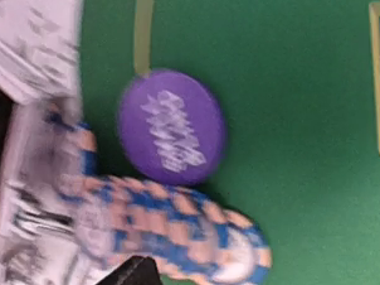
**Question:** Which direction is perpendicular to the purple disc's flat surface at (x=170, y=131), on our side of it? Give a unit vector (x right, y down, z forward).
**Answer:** x=-0.37, y=0.18, z=-0.91

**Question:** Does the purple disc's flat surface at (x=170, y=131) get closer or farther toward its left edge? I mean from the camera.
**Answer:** farther

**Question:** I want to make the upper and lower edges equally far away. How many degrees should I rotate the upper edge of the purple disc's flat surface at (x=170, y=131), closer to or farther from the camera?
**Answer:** turn it 10° farther from the camera

